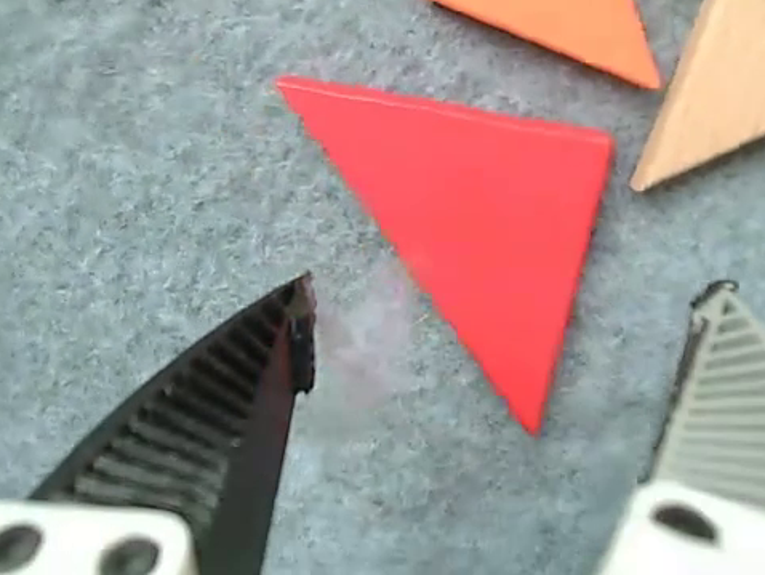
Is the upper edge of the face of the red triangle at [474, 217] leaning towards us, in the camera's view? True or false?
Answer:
True.
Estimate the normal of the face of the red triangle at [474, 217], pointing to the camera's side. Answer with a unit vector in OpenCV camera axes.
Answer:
x=-0.16, y=0.38, z=-0.91
